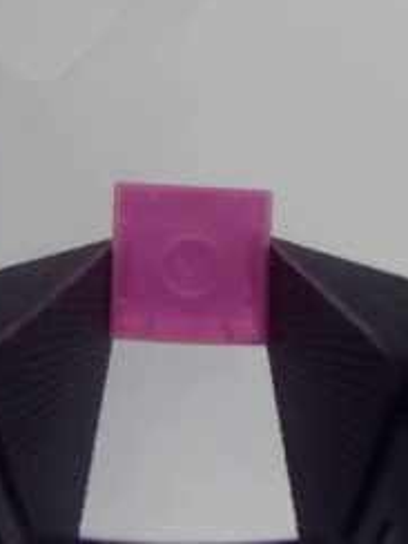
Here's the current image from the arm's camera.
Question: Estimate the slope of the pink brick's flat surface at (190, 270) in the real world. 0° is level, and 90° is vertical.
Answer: 16°

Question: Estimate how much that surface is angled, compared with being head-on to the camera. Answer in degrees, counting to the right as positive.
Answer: 0

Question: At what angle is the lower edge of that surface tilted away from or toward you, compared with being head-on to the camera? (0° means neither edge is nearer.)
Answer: 8° away from me

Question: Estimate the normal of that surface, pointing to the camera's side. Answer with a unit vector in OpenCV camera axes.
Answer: [0.03, 0.15, -0.99]

